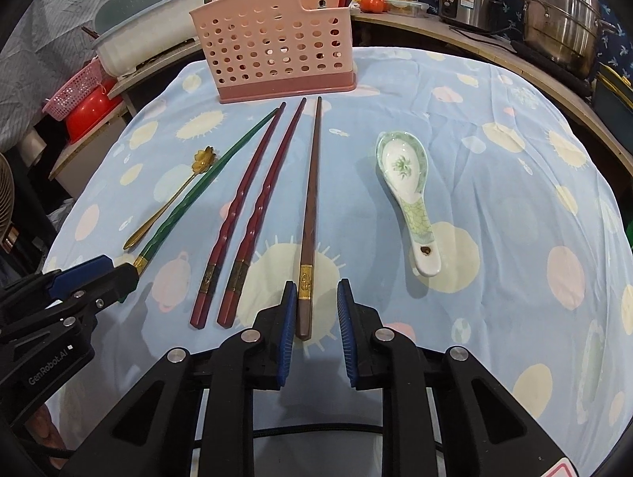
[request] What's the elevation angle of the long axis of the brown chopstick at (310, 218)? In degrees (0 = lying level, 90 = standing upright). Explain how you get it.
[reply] Ends: upper (319, 97); lower (302, 341)
Axis, lower to upper (right, down, forward): (0.04, -0.85, 0.53)
Up: (-0.11, -0.53, -0.84)
Result: 0 deg
